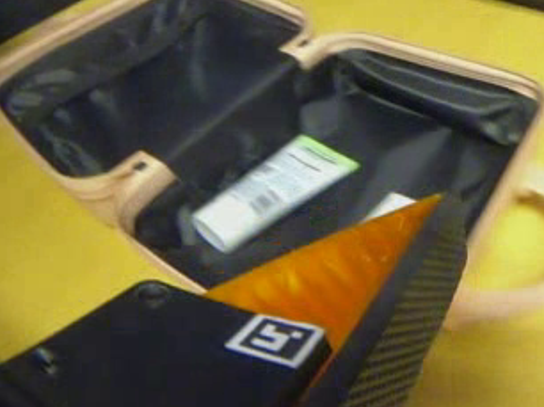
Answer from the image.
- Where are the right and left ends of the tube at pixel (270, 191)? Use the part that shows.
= (340, 143) and (202, 238)
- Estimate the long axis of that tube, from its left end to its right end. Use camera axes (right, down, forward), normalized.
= x=0.71, y=-0.57, z=0.42
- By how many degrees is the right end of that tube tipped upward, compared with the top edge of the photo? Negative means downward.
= 34
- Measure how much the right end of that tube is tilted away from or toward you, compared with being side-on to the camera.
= Away by 26°
